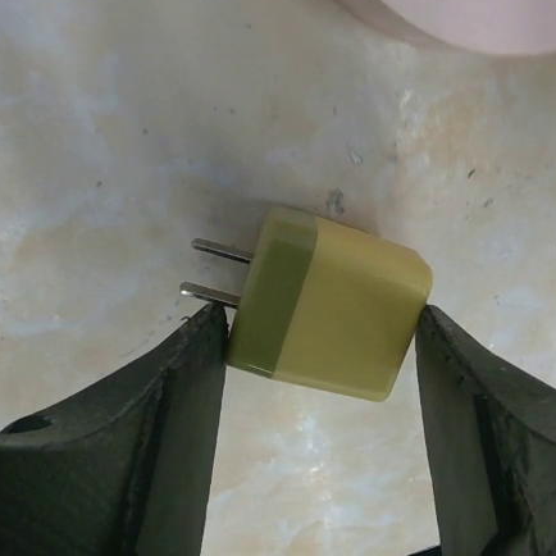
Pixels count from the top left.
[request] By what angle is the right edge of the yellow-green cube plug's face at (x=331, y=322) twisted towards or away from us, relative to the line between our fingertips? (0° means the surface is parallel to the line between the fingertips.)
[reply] Away by 7°.
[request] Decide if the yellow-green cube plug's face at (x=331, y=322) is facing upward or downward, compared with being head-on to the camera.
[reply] Down.
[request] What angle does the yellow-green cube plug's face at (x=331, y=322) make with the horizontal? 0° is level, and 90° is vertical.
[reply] 8°.
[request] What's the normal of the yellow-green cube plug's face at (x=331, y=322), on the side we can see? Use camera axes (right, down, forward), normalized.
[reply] [0.06, 0.36, -0.93]
